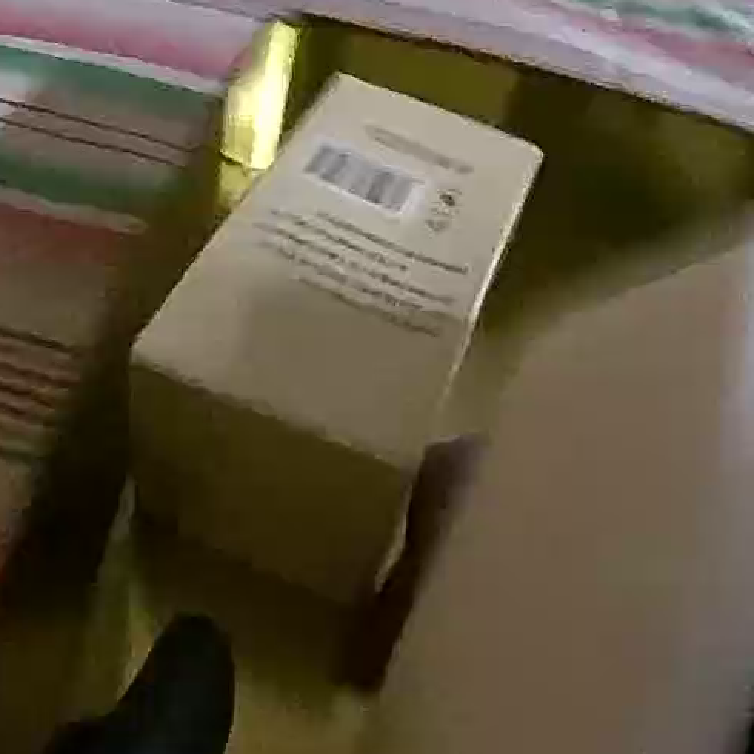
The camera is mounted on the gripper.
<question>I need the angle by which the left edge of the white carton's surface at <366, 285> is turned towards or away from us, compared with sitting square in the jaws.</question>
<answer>15° towards us</answer>
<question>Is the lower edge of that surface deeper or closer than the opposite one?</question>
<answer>closer</answer>
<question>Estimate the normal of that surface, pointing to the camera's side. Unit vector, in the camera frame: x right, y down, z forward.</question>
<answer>x=0.19, y=-0.61, z=-0.77</answer>
